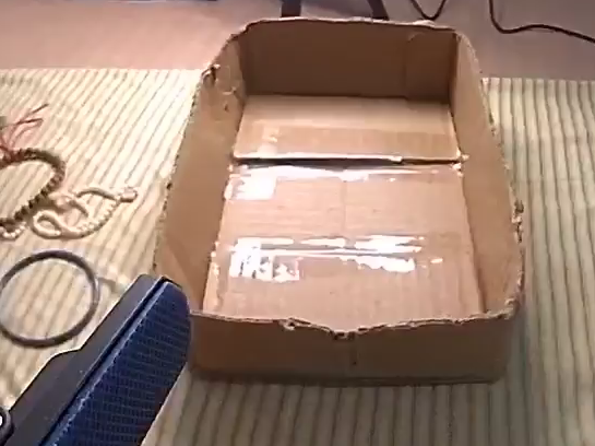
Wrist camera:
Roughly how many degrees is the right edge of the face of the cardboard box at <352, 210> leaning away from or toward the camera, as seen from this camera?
toward by 1 degree
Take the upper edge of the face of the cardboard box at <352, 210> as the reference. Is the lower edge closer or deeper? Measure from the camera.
closer
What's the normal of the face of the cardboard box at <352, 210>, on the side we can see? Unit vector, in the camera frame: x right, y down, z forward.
(-0.07, -0.69, -0.72)
